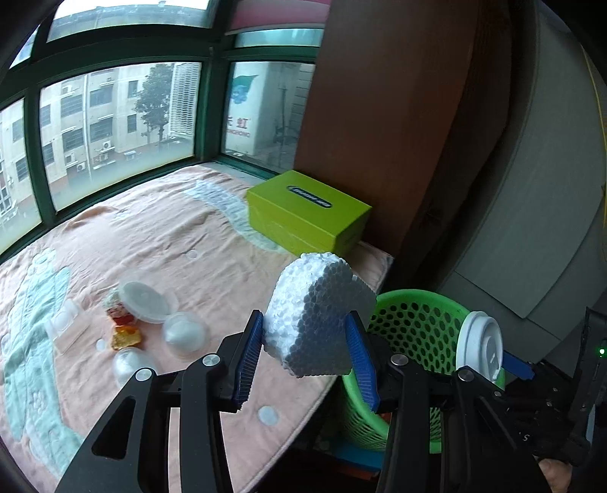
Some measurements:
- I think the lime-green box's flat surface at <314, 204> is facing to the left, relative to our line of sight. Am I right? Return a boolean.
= False
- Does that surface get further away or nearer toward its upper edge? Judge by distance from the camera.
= Further away.
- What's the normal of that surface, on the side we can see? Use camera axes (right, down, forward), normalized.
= x=0.09, y=-0.73, z=-0.68
